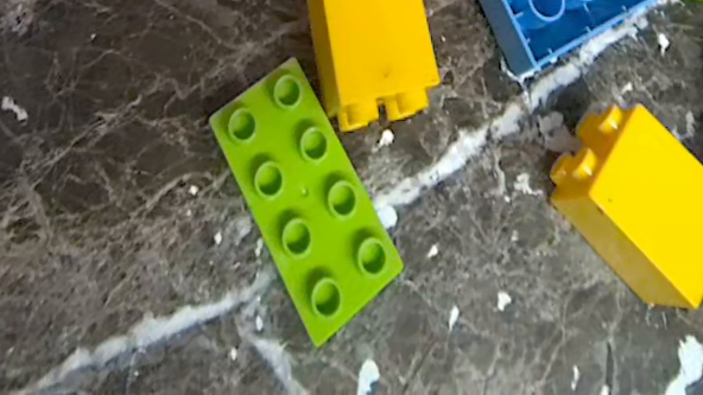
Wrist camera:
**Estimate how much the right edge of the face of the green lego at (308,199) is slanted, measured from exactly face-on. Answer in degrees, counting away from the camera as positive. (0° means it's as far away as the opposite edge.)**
6

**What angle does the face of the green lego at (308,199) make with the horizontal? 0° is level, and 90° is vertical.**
2 deg

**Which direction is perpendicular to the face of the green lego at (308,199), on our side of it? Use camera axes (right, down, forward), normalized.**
x=0.15, y=-0.02, z=-0.99

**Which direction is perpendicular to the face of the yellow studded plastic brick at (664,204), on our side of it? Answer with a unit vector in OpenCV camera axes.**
x=0.17, y=-0.05, z=-0.98

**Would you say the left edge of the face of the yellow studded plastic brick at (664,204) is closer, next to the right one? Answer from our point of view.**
yep

